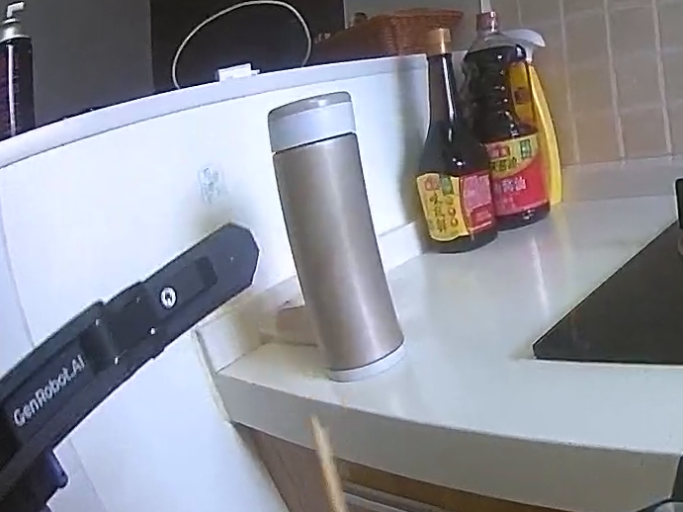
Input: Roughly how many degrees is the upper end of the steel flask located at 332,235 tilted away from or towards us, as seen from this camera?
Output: Towards us by 10 degrees
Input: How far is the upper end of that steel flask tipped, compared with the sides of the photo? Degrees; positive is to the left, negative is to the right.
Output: 12
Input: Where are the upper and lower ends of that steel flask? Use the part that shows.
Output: 311,96 and 369,371
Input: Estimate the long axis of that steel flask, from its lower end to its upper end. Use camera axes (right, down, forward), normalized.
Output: (-0.24, -0.95, -0.20)
